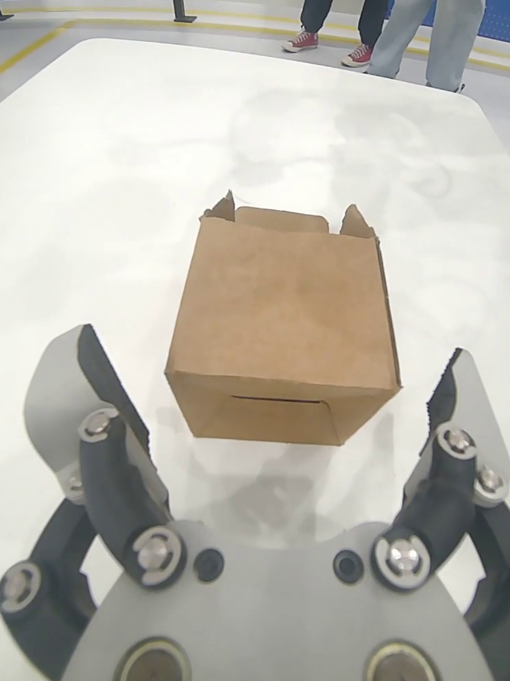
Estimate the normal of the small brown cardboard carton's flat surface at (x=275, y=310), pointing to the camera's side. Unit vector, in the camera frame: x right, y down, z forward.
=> (0.01, -0.50, -0.87)
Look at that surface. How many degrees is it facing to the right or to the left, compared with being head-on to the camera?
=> right by 4 degrees
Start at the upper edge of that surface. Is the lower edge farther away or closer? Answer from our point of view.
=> closer
